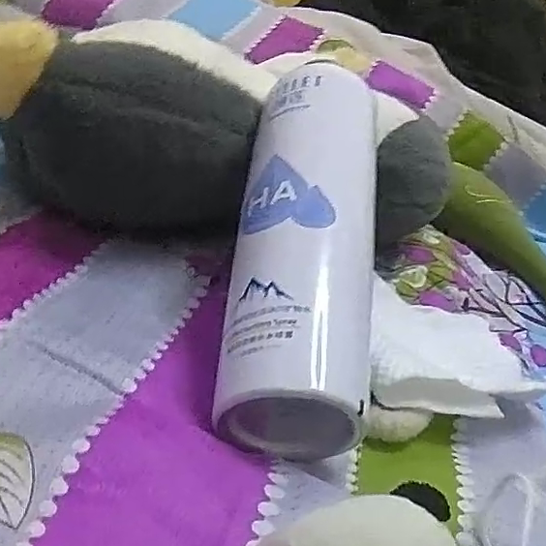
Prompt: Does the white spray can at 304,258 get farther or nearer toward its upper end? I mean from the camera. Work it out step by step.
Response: Ends: upper 333,60; lower 281,459
Axis, lower to upper (right, down, forward): [0.10, -0.78, 0.62]
Result: farther

